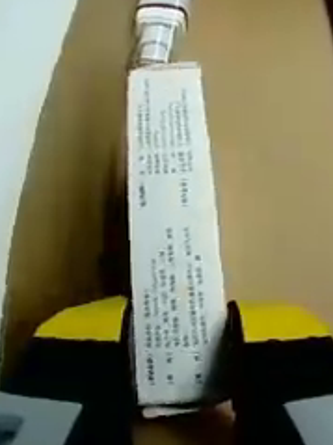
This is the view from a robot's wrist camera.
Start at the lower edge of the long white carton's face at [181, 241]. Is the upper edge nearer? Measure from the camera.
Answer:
No
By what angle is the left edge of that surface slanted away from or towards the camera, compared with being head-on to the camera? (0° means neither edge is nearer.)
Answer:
1° away
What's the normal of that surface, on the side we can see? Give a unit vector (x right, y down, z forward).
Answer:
[-0.06, -0.29, -0.96]
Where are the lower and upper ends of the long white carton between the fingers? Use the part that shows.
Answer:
[186, 404] and [161, 65]
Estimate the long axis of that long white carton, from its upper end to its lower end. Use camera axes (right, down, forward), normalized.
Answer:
[0.06, 0.95, -0.29]
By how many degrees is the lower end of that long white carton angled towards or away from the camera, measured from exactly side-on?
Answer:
18° towards
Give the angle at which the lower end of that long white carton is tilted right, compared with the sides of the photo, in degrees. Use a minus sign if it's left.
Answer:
4
